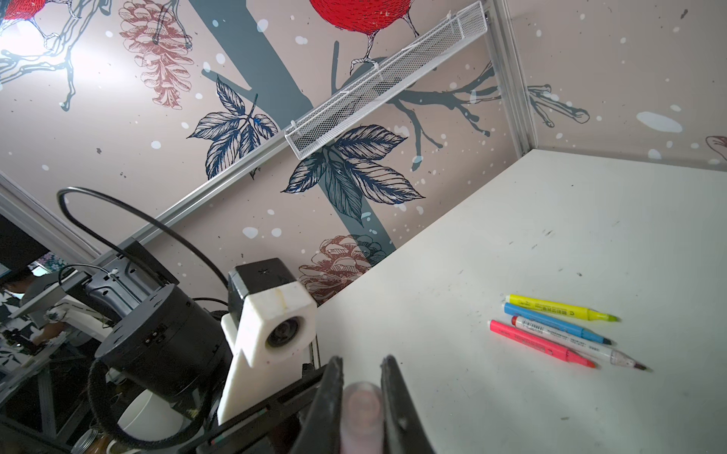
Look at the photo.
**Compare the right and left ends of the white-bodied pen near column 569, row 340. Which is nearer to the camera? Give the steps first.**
Ends: right column 646, row 368; left column 511, row 319
Axis, left to right (right, down, forward): [0.62, 0.10, -0.78]
Result: right

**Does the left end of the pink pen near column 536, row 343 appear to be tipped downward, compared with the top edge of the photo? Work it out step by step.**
Ends: left column 488, row 324; right column 595, row 366
Result: nope

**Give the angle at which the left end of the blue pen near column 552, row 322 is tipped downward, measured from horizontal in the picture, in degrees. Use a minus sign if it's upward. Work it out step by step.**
Ends: left column 504, row 305; right column 612, row 343
Result: -19

